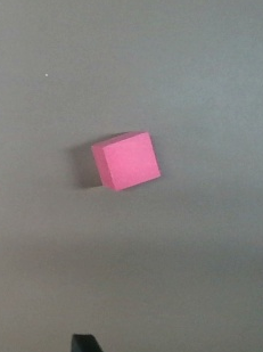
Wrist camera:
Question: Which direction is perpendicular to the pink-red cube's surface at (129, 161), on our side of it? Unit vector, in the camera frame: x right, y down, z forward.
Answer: x=0.31, y=0.10, z=-0.95

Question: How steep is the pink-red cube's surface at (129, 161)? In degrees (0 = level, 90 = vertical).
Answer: 0 degrees

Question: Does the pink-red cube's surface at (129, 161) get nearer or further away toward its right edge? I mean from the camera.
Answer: further away

